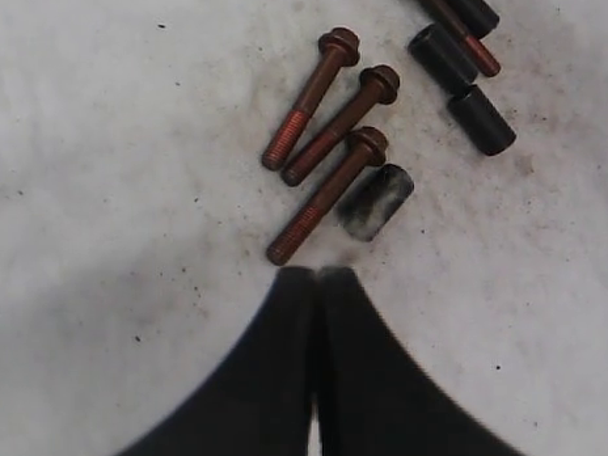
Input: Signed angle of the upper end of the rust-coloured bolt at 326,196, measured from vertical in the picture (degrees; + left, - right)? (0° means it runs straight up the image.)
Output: -40
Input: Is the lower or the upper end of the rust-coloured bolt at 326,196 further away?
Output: upper
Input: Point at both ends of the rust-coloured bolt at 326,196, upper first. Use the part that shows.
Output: 379,132 and 271,262
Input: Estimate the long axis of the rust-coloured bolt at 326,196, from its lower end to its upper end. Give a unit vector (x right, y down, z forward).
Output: [0.60, -0.72, 0.34]
